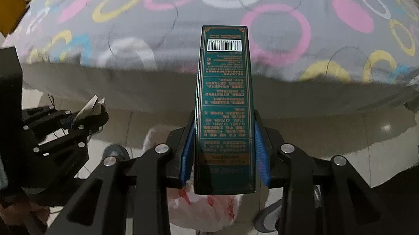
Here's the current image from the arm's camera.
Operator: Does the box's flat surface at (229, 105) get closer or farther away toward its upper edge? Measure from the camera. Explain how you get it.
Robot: Normal (right, down, forward): [-0.05, -0.23, -0.97]
Result: Farther away.
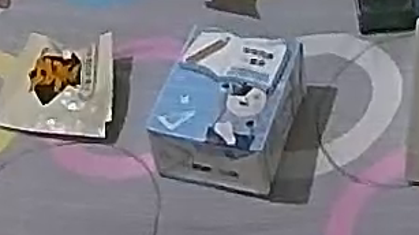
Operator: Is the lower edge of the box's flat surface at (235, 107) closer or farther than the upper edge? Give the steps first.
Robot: Normal (right, down, forward): [-0.12, -0.63, -0.77]
Result: Closer.
